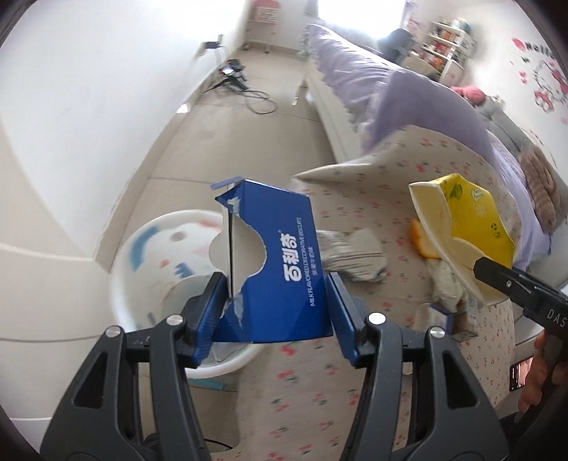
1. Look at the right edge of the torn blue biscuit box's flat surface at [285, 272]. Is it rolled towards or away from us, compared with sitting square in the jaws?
away
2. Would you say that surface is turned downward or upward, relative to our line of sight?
up
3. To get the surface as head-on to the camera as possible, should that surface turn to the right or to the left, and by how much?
turn it 30 degrees left
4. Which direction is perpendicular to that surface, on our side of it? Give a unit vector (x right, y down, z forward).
(0.46, -0.52, -0.72)
